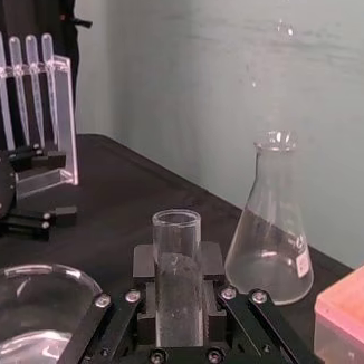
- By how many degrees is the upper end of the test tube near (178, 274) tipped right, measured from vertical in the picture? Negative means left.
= -3
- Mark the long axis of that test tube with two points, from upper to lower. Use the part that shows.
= (175, 209) and (182, 346)
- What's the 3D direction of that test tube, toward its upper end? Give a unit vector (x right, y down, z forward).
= x=-0.05, y=-1.00, z=0.03
